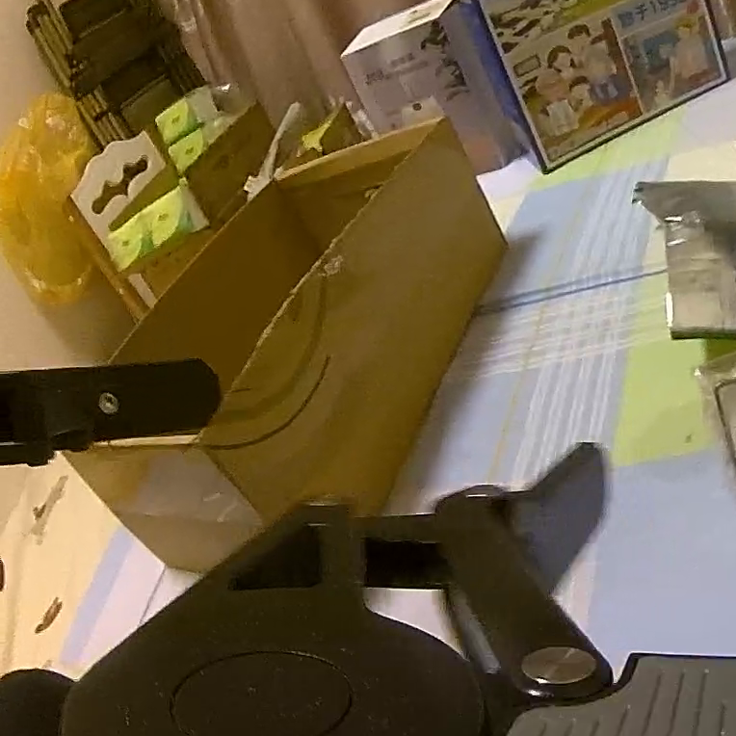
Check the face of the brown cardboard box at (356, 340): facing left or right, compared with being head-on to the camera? Right
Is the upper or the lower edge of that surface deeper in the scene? Upper
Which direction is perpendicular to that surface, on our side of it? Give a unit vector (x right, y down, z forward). [0.75, -0.10, -0.66]
